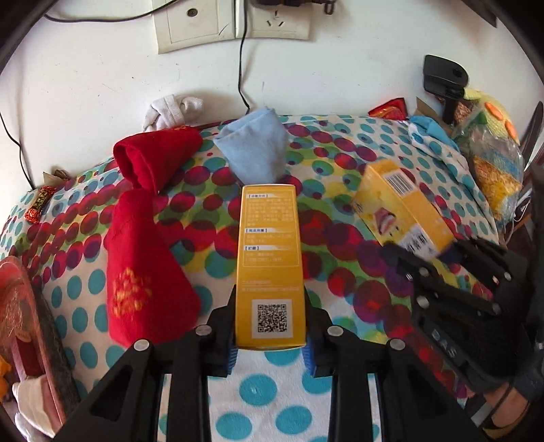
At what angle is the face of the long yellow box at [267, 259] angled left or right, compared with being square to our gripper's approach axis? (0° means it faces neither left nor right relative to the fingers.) 1 deg right.
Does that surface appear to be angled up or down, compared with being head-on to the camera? Up.
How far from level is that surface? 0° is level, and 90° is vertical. 0 deg.
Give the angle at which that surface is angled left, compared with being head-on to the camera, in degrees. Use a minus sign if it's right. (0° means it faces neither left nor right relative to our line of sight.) -1
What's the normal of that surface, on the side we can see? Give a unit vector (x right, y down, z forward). [0.04, -0.54, -0.84]
